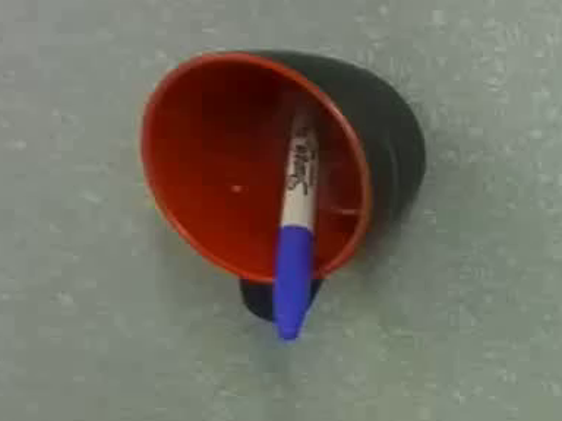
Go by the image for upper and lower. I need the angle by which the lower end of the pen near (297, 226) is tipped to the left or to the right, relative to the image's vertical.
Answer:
5 deg to the left
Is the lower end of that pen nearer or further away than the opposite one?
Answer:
nearer
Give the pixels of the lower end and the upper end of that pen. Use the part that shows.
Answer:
(287, 340) and (307, 108)
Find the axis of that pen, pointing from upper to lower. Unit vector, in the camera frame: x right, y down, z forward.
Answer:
(-0.11, 0.78, -0.61)
